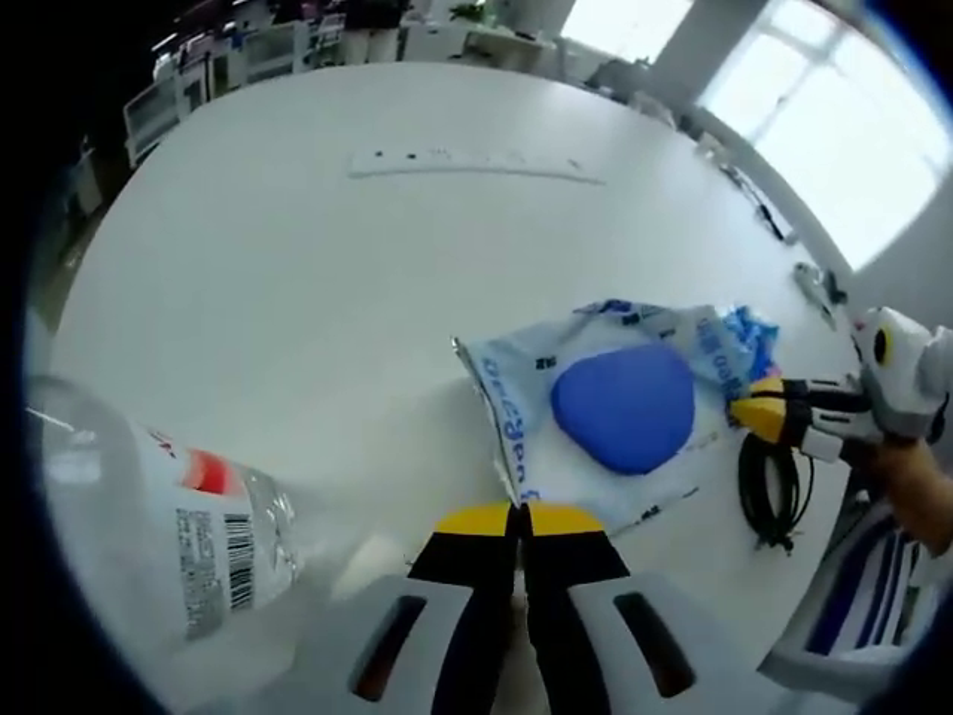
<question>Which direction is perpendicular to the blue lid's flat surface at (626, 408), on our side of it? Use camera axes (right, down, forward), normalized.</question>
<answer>x=0.15, y=-0.35, z=-0.92</answer>
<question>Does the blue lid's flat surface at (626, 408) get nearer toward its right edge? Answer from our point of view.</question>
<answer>no</answer>
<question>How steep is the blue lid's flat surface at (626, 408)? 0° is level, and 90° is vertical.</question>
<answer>7°</answer>
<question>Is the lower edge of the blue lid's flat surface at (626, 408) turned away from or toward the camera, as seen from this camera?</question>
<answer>toward the camera</answer>
